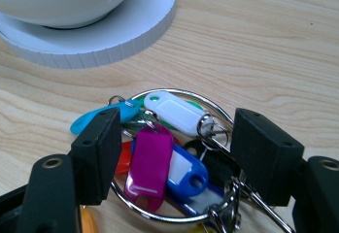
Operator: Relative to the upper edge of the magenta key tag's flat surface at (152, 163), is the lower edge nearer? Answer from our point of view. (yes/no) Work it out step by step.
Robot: Normal (right, down, forward): [-0.02, -0.42, -0.91]
Result: yes
